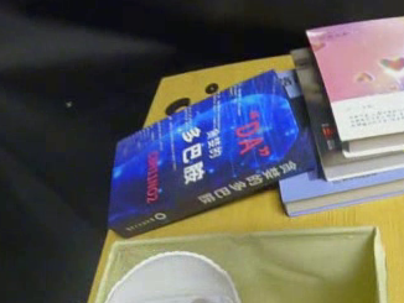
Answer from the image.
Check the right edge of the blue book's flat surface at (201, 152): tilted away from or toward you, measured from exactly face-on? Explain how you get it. Normal (right, down, forward): [-0.50, -0.59, -0.64]
Result: toward
